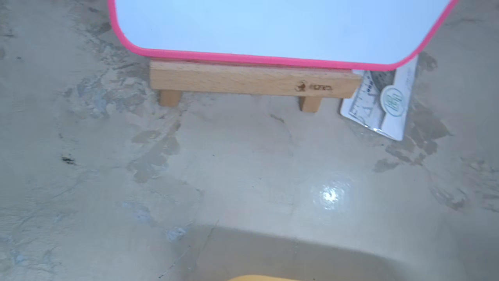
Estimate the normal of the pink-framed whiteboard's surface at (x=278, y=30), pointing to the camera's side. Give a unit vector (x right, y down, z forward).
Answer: (0.24, 0.67, -0.70)
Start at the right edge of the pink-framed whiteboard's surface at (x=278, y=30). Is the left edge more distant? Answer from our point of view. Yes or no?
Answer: no
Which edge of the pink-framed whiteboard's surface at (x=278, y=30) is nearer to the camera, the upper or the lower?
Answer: the upper edge
